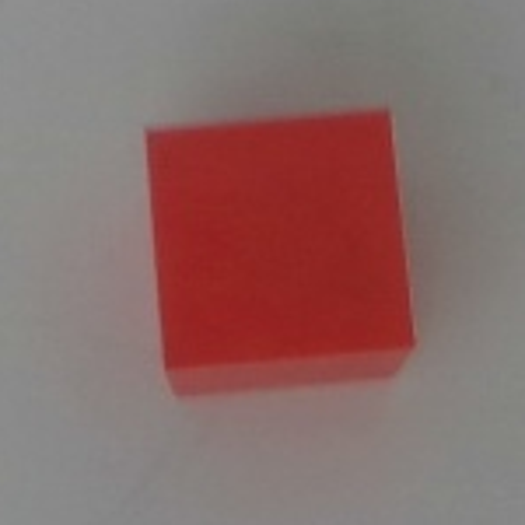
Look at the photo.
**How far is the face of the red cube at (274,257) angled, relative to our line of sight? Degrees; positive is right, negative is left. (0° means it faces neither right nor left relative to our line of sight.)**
1

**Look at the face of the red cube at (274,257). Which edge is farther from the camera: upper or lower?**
The upper edge

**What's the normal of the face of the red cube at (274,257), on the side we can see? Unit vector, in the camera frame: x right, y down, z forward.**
x=0.01, y=-0.22, z=-0.97

